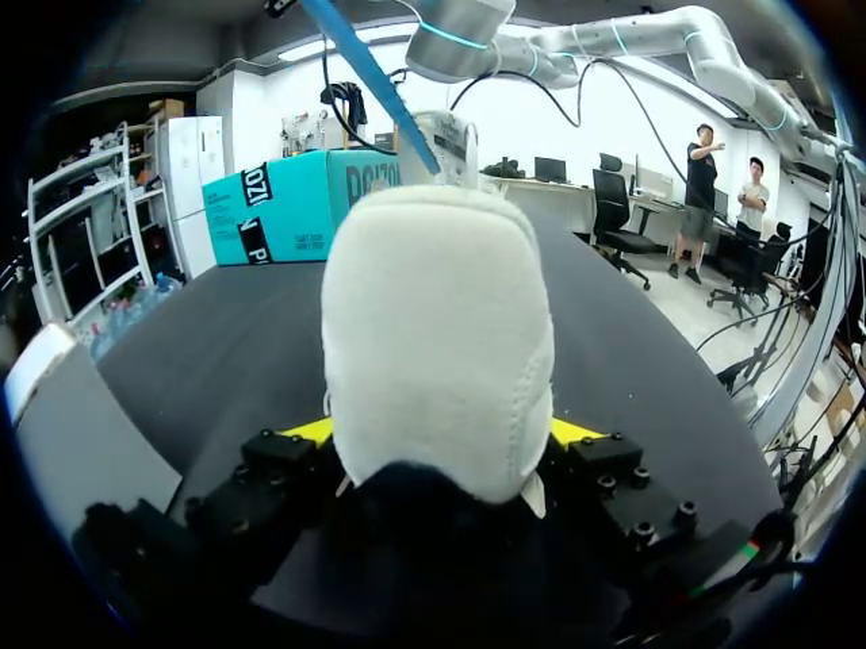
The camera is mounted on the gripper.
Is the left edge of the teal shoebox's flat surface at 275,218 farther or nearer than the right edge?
farther
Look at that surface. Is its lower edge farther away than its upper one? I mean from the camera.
yes
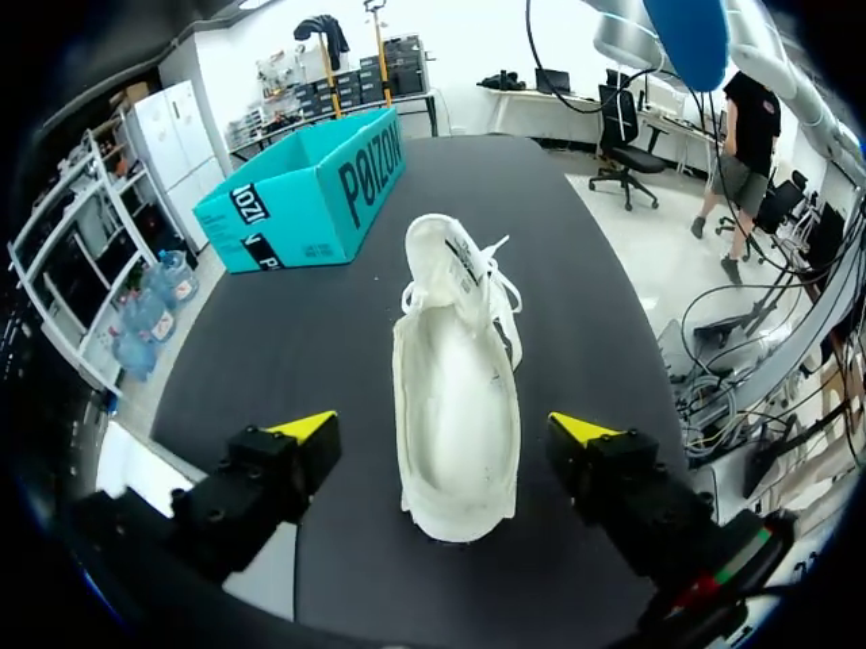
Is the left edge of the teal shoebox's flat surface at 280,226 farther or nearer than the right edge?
farther
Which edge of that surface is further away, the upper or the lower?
the lower edge
